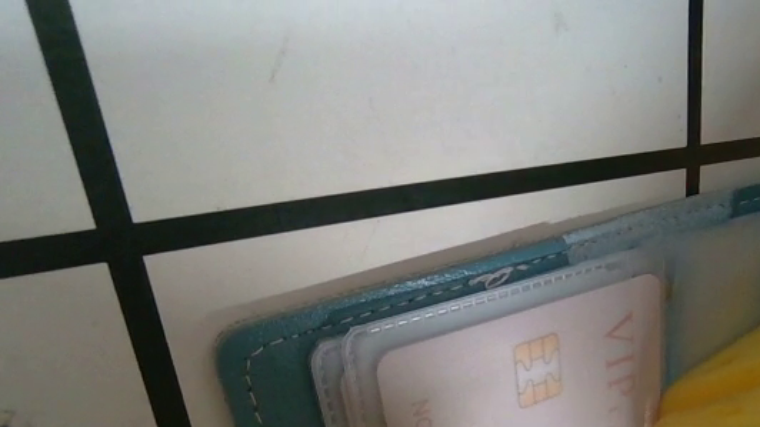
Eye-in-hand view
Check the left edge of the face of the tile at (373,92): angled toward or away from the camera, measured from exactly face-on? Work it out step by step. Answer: Normal (right, down, forward): [0.36, 0.03, -0.93]
Result: Toward.
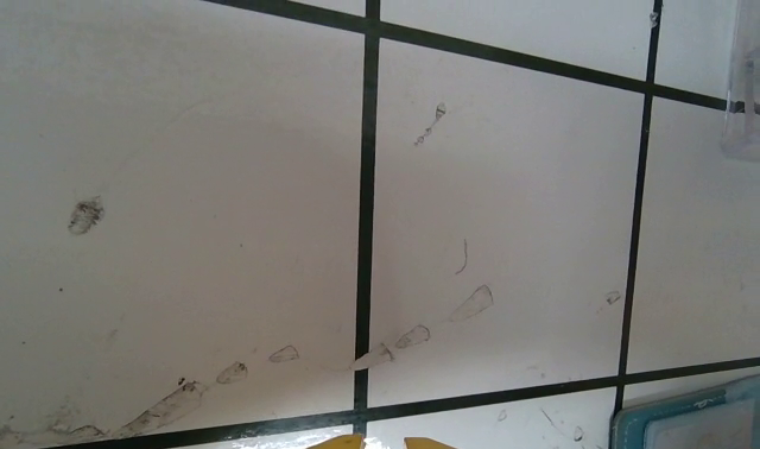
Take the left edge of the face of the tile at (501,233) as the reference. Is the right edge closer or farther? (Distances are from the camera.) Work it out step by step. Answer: Normal (right, down, forward): [0.40, 0.00, -0.92]
Result: Farther.
